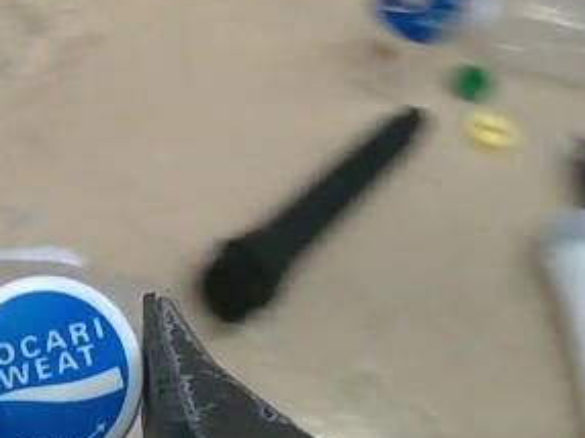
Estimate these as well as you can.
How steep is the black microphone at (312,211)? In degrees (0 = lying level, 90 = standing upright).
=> 6°
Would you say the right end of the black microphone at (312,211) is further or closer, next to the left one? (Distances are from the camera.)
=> Further
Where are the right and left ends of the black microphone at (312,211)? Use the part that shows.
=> (423,113) and (206,305)
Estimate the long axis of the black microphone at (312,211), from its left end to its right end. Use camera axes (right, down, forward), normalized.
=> [0.57, -0.51, 0.65]
